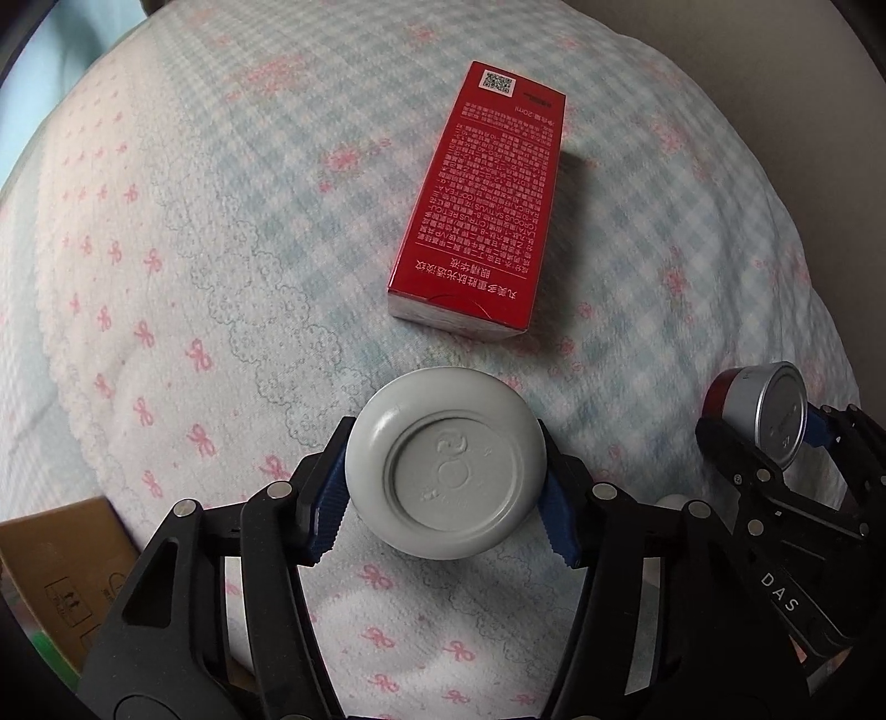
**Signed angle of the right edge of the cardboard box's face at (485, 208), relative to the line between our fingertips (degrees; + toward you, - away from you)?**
-7

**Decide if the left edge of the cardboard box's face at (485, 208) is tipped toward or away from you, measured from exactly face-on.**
toward

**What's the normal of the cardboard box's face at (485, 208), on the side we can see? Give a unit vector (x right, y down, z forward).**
(0.13, -0.01, -0.99)

